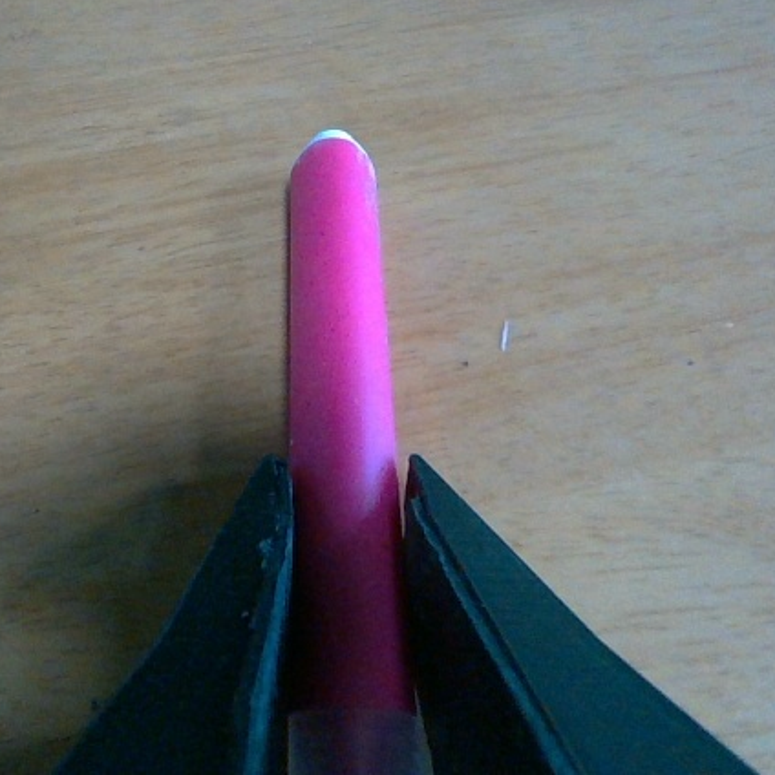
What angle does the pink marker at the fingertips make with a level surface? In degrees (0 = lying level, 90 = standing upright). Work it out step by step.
Ends: upper (x=330, y=130); lower (x=357, y=773)
Axis, lower to upper (right, down, forward): [-0.07, -0.82, 0.57]
Up: [0.14, -0.51, -0.85]
Result: 4°

